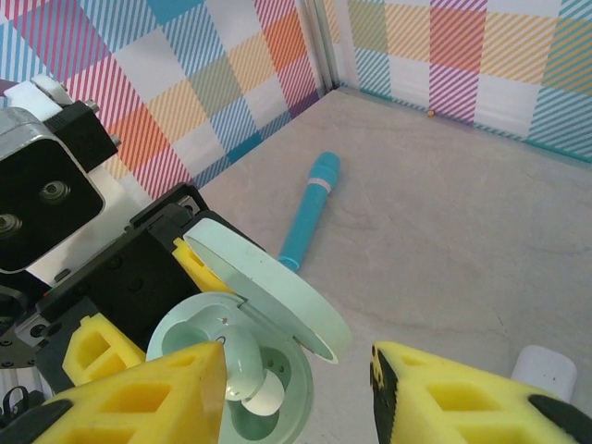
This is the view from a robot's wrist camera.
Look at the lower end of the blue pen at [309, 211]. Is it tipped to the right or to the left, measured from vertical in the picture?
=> to the left
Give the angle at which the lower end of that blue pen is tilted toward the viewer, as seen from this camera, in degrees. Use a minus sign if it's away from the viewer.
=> 33
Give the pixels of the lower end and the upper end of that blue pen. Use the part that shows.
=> [287, 268] and [331, 152]
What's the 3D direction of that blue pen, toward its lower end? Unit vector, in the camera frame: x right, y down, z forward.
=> (-0.32, 0.81, -0.49)
